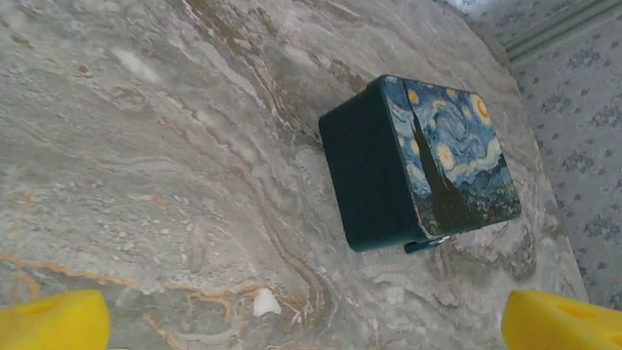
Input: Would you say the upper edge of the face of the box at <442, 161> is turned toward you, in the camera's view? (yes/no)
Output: No.
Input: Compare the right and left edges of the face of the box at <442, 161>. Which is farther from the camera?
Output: Right.
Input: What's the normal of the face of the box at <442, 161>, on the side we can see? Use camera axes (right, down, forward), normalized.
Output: x=0.63, y=-0.30, z=-0.72
